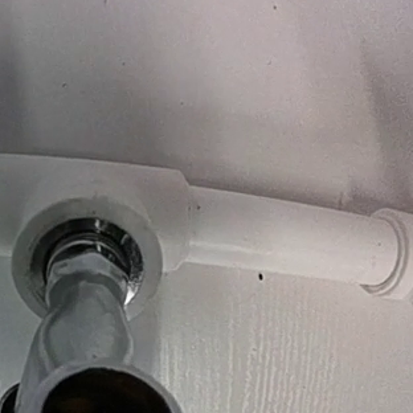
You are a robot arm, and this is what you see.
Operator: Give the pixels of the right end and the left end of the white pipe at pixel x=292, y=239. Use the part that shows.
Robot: x=397, y=260 and x=186, y=221
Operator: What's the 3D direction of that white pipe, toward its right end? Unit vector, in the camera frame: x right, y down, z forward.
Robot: [0.94, 0.15, 0.30]
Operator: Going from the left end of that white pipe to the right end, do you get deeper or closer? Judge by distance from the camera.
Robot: deeper
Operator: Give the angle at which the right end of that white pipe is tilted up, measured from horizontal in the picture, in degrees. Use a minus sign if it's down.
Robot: -11
